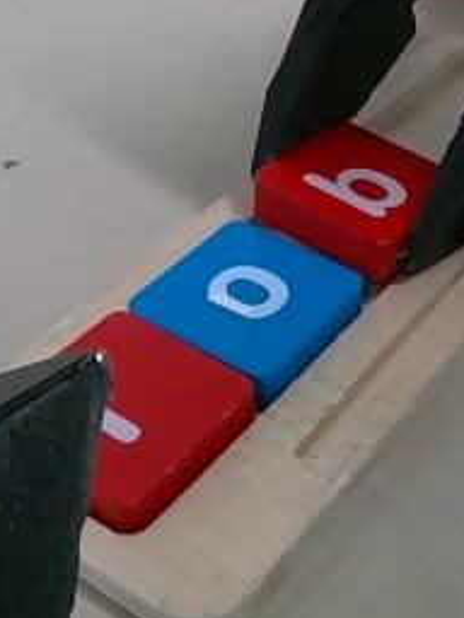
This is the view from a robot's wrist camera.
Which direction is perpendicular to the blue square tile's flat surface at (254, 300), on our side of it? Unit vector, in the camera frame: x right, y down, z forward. [-0.04, -0.73, -0.68]
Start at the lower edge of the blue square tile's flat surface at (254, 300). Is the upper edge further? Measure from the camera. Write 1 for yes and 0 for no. 1
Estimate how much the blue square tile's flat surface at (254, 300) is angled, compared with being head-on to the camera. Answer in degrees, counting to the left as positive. 2
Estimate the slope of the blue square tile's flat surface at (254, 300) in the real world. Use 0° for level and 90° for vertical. 1 deg.
